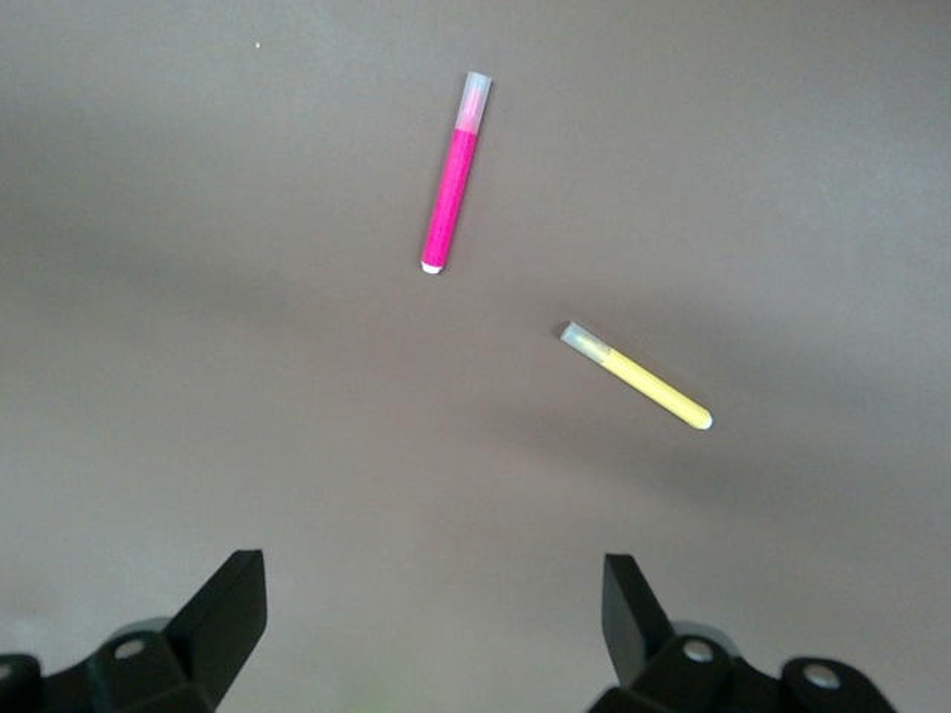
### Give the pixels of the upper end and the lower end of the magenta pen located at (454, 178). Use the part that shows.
(480, 74) and (431, 273)

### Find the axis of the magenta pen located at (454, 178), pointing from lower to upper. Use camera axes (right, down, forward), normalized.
(0.26, -0.92, -0.29)

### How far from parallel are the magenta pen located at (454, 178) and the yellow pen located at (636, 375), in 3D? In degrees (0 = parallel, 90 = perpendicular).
72°

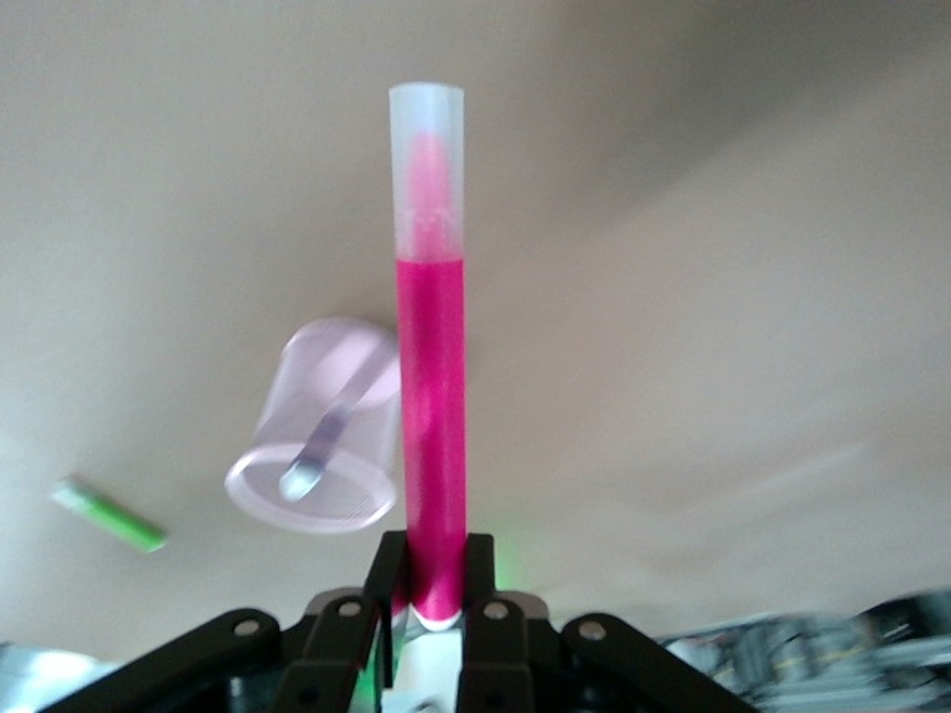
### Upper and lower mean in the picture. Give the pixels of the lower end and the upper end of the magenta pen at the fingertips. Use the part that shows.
(438, 630) and (426, 84)

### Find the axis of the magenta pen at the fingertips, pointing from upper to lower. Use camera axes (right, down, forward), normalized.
(0.00, 0.97, 0.24)

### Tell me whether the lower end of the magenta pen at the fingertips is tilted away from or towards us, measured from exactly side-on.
away from us

